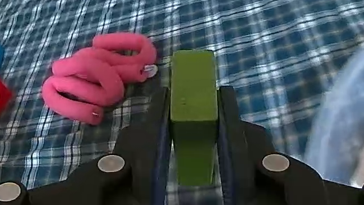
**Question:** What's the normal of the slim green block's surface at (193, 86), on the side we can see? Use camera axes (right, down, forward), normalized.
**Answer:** (0.01, -0.57, -0.82)

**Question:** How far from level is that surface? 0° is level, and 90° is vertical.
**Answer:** 19 deg.

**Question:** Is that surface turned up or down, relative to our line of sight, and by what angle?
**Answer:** Up by 38 deg.

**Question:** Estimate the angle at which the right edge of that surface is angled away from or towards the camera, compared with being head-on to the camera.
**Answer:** Away from the camera by 3 deg.

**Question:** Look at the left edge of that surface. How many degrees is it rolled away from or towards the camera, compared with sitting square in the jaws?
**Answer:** Towards the camera by 2 deg.

